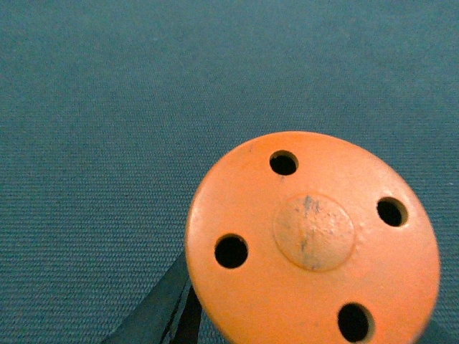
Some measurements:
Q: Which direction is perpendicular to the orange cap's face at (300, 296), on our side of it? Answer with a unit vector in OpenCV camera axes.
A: x=-0.02, y=-0.31, z=-0.95
